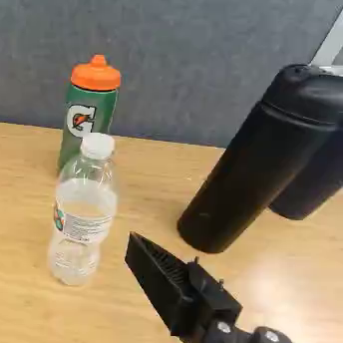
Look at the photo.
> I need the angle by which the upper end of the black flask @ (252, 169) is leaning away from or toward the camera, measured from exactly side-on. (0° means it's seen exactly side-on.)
27° toward
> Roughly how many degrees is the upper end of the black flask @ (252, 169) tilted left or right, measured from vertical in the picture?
32° right
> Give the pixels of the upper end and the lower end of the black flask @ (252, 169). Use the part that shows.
(313, 66) and (199, 250)
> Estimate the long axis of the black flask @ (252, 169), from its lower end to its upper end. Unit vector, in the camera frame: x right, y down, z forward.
(0.29, -0.82, -0.49)
